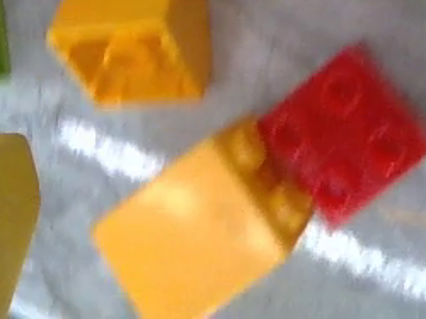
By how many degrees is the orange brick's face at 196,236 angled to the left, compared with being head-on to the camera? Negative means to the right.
24
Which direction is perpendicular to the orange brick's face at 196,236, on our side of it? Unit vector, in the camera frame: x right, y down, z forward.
(-0.37, 0.23, -0.90)
